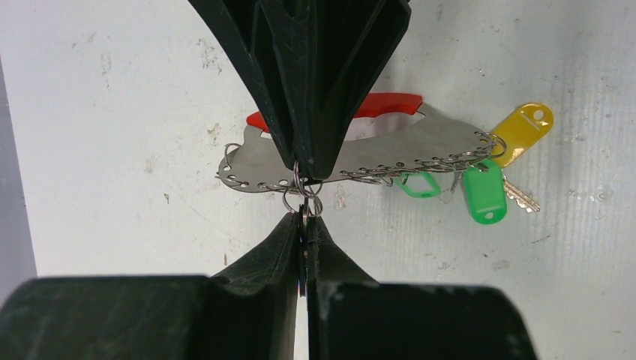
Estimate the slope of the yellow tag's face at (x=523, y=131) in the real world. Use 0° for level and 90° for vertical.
4 degrees

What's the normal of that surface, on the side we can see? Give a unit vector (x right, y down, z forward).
[-0.35, 0.10, -0.93]

